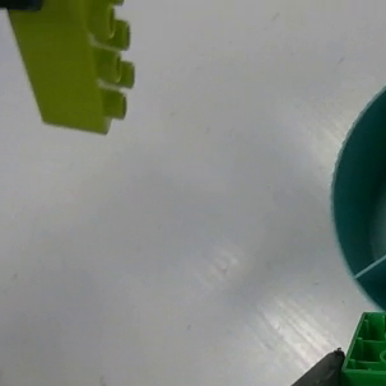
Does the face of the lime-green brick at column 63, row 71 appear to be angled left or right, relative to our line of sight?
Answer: Left
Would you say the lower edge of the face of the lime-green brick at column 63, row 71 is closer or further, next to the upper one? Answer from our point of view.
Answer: Further
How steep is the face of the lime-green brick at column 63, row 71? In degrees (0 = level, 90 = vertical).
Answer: 57°
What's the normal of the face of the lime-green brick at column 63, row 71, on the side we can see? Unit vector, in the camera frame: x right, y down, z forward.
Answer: x=-0.22, y=0.66, z=-0.72
